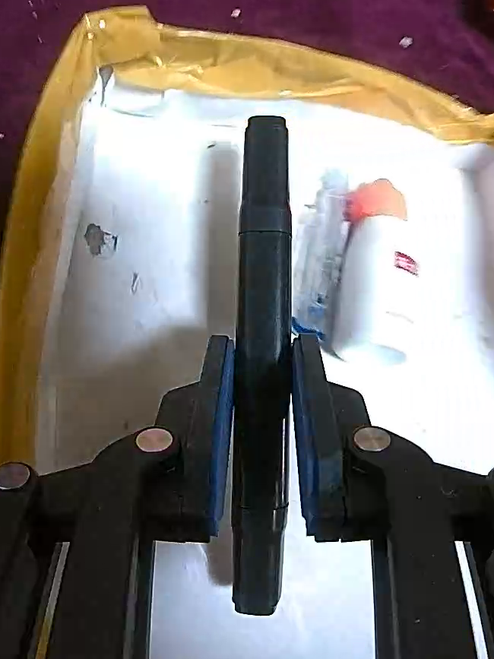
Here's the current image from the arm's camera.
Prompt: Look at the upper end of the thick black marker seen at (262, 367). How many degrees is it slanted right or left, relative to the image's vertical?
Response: right by 2°

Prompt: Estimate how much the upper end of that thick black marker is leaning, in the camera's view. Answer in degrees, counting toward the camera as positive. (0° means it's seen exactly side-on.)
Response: -3

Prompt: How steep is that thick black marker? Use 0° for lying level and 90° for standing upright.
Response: 4°

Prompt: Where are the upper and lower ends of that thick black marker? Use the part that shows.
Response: (268, 116) and (254, 615)

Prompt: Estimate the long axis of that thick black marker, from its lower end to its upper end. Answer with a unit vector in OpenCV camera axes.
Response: (0.03, -0.99, 0.12)

